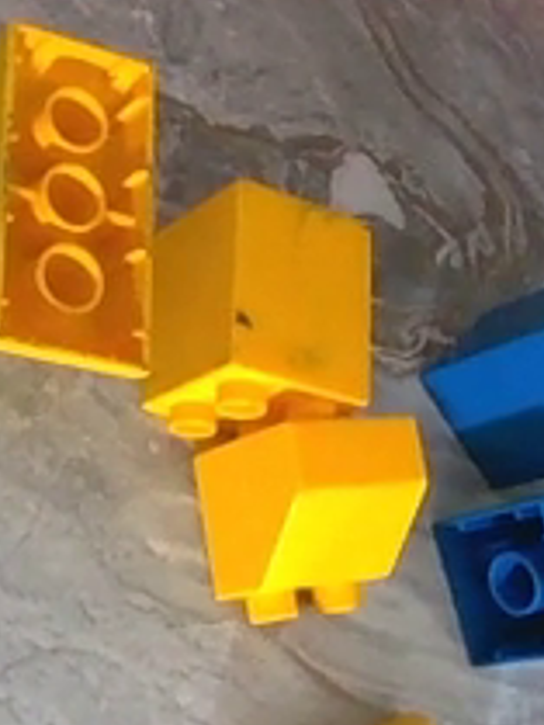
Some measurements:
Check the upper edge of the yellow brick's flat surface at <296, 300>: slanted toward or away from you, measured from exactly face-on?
Away.
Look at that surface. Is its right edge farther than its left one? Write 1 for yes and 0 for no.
1
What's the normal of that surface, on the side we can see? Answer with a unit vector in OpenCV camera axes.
x=0.58, y=-0.26, z=-0.77
